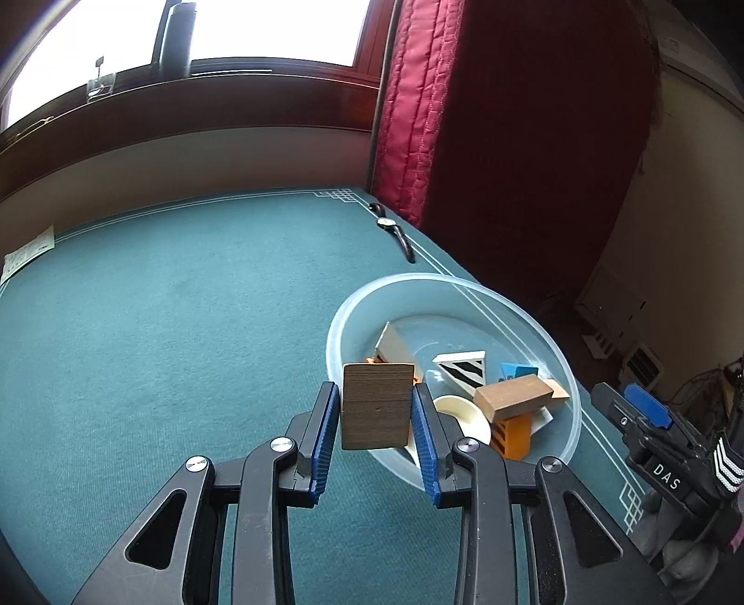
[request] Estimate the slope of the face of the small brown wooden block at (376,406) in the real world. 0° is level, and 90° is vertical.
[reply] 52°.
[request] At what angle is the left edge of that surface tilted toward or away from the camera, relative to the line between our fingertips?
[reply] Toward by 4°.
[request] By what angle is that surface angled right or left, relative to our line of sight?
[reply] Right by 6°.
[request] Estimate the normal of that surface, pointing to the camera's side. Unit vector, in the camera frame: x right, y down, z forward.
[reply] [0.09, 0.02, -1.00]
